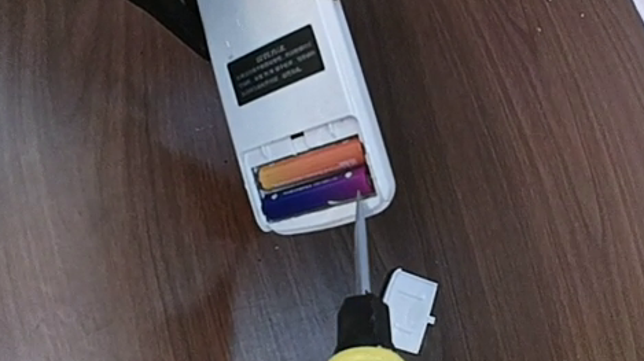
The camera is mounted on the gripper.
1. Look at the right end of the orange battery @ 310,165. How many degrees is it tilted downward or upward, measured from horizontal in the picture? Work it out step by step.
Ends: right 363,151; left 258,179
Result: 15° up
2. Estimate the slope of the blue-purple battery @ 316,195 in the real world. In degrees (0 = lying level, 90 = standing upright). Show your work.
Ends: left 263,211; right 370,178
Axis, right to left (right, down, forward): [-0.86, 0.28, 0.42]
Up: [0.24, -0.28, -0.93]
Result: 43°
